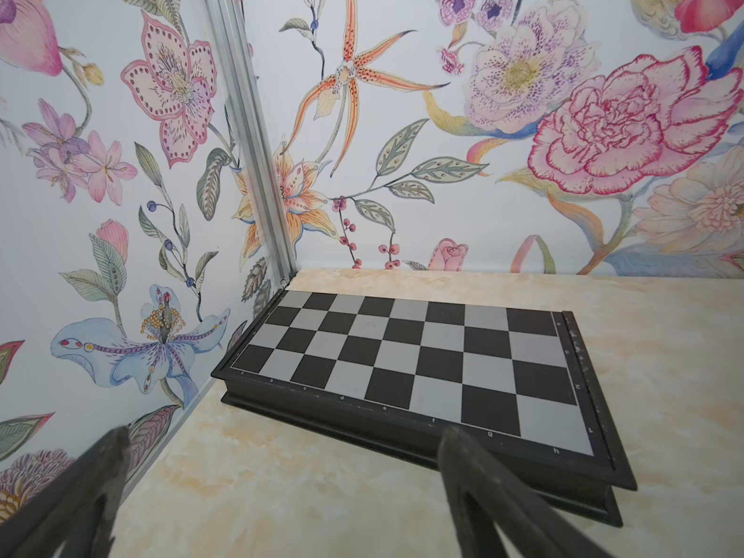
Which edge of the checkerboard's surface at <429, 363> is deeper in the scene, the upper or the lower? upper
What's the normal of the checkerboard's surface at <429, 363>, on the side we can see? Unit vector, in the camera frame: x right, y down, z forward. [-0.09, -0.86, -0.51]
